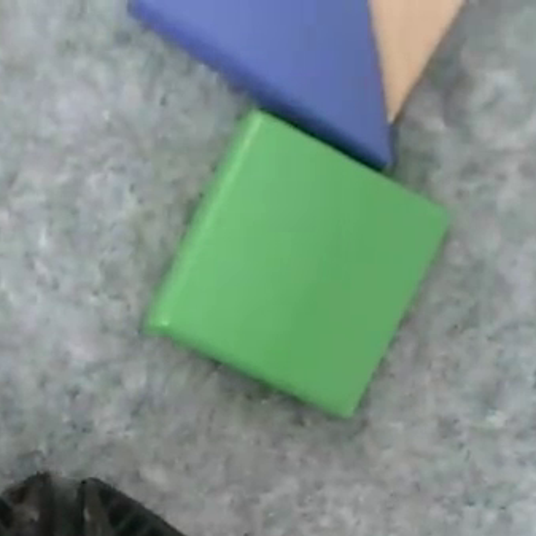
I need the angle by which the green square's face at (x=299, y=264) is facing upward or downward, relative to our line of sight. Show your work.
Normal (right, down, forward): [0.38, 0.06, -0.92]
Result: 4 degrees downward.
